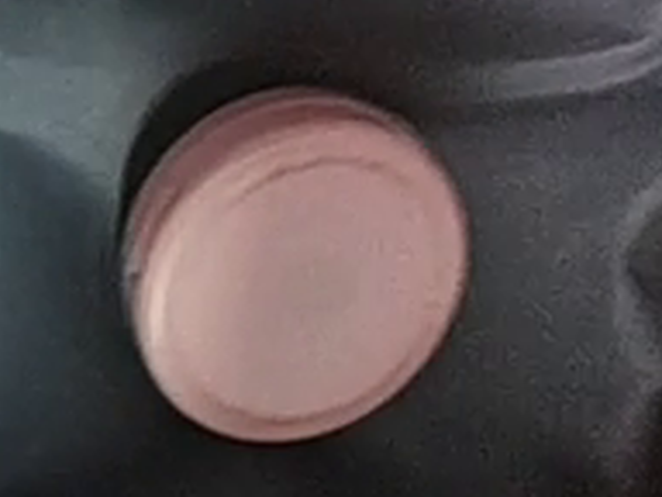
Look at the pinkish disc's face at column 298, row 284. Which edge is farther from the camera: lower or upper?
lower

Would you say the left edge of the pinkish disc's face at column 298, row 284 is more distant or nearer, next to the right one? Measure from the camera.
nearer

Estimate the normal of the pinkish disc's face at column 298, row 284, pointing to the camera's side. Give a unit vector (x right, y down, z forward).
[0.36, 0.37, -0.86]

